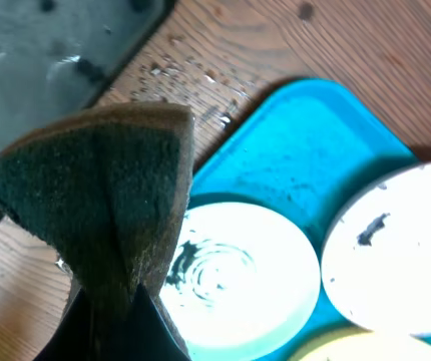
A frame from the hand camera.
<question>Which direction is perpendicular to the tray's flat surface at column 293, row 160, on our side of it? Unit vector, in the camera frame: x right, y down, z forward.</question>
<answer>[0.25, 0.30, -0.92]</answer>
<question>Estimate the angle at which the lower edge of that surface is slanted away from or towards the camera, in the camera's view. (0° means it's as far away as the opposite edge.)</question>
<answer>16 degrees away from the camera</answer>
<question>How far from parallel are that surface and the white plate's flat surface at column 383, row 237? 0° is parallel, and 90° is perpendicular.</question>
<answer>4 degrees</answer>
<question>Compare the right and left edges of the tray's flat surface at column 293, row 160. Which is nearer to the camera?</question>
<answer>the left edge</answer>
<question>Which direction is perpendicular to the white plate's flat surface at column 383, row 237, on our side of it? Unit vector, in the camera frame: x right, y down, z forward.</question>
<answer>[0.22, 0.37, -0.90]</answer>
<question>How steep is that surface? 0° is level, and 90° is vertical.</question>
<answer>4 degrees</answer>
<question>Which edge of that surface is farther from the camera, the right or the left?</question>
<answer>the right edge</answer>
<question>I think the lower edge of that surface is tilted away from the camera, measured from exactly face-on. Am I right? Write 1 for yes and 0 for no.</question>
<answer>1</answer>
